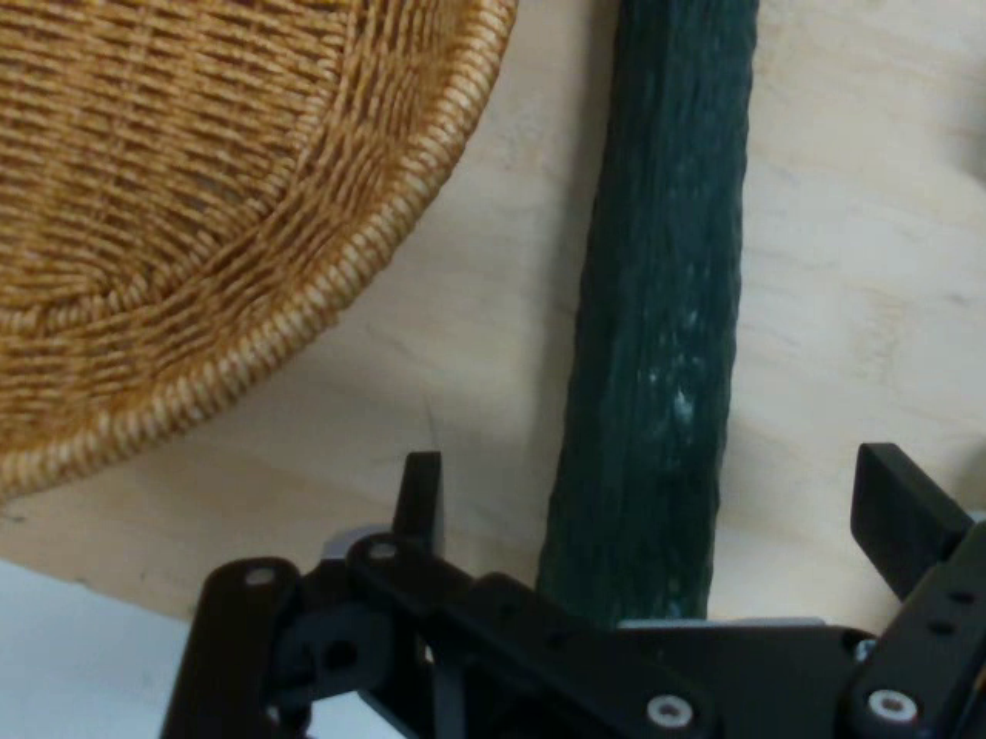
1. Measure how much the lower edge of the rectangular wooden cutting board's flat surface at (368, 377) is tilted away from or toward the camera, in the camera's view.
toward by 6 degrees
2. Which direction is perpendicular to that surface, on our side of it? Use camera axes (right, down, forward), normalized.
[0.02, -0.11, -0.99]
